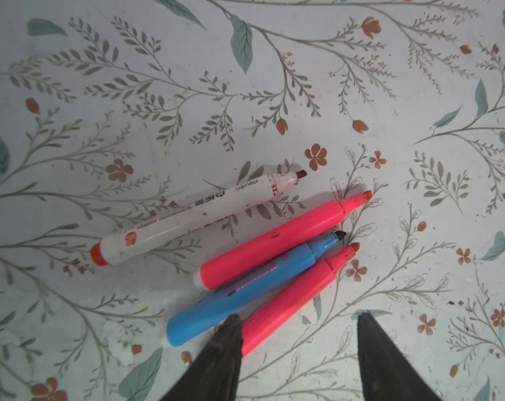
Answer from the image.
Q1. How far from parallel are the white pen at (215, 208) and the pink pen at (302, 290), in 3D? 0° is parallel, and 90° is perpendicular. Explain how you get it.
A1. Ends: left (92, 259); right (306, 172)
Axis, right to left (right, down, forward): (-0.93, 0.37, 0.04)
Other ends: right (358, 243); left (237, 344)
Other axis, left to right: (0.82, -0.57, -0.02)
Result: 13°

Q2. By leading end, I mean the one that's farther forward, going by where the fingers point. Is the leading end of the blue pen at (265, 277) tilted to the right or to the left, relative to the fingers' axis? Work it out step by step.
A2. Ends: right (343, 230); left (166, 337)
Axis, left to right (right, down, forward): (0.89, -0.46, -0.04)
Fingers: (0.18, -0.46, 0.87)
Result: right

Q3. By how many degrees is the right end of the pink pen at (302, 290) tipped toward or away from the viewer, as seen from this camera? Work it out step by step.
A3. Ends: right (358, 243); left (237, 344)
Axis, left to right (right, down, forward): (0.82, -0.57, -0.02)
Result: toward by 3°

